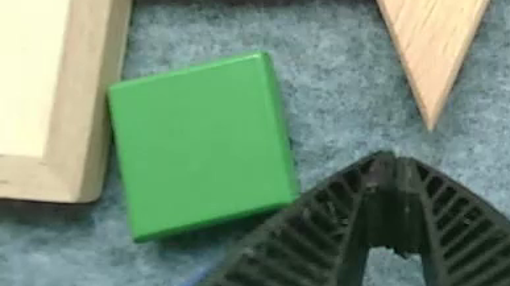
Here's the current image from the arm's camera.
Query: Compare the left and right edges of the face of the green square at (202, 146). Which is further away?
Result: left
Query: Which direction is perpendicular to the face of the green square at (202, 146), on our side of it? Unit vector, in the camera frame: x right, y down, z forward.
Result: x=-0.29, y=-0.03, z=-0.96
